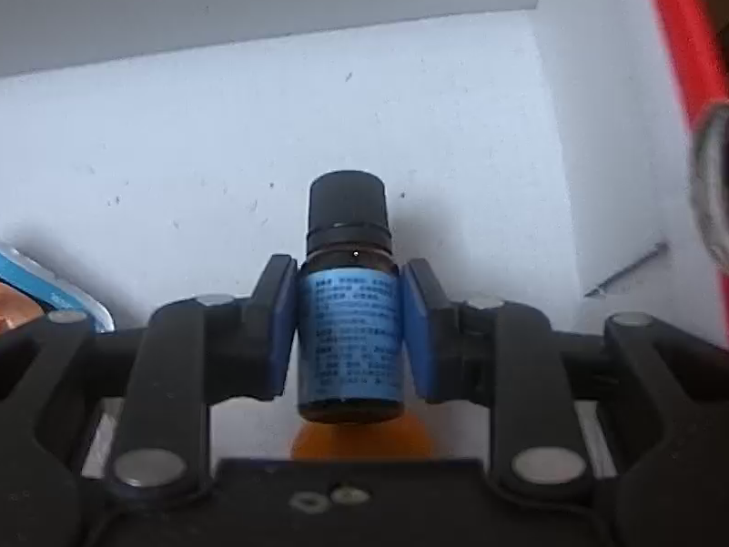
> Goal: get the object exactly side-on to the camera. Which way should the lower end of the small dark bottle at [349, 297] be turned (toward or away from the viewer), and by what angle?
Turn it away from the viewer by 27 degrees.
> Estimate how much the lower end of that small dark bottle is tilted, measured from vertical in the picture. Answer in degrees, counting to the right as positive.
2
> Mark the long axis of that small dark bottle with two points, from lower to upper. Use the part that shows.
[354, 423] and [345, 171]
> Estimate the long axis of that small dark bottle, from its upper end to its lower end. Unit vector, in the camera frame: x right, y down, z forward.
x=0.04, y=0.88, z=-0.47
